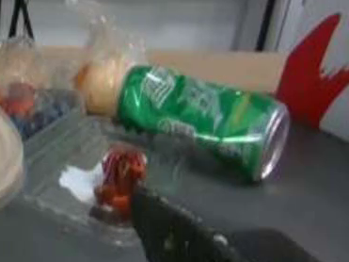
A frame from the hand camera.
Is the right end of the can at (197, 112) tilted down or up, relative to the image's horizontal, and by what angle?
down by 19 degrees
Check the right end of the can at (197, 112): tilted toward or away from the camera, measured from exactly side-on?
toward
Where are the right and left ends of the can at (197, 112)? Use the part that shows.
(285, 143) and (122, 85)
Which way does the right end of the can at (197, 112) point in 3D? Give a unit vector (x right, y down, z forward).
[0.81, 0.30, -0.50]
